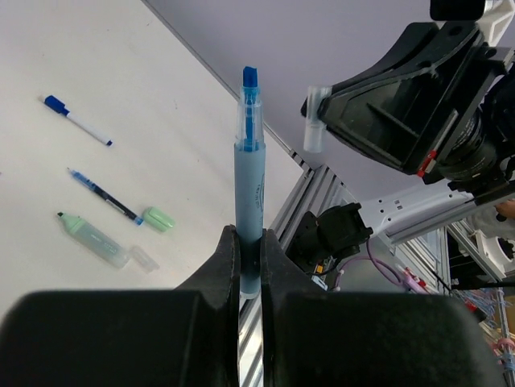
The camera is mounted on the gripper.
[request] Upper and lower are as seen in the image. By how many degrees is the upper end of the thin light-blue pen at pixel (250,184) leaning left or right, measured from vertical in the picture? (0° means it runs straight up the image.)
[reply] 0 deg
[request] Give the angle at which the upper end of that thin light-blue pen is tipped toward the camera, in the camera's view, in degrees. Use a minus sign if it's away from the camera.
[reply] 33
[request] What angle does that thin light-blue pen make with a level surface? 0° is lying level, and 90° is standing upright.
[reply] 48 deg
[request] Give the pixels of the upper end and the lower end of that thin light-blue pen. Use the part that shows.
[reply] (250,67) and (250,298)
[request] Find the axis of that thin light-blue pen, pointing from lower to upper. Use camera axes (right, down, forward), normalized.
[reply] (0.01, -0.86, -0.51)
